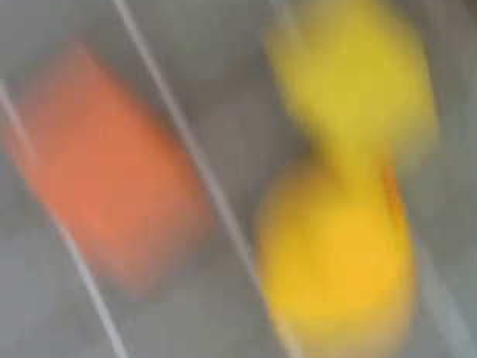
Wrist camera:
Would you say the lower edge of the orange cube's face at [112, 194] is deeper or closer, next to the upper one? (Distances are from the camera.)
Closer.
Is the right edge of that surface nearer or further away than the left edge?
Nearer.
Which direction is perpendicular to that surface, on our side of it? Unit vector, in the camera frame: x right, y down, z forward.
x=-0.36, y=-0.15, z=-0.92
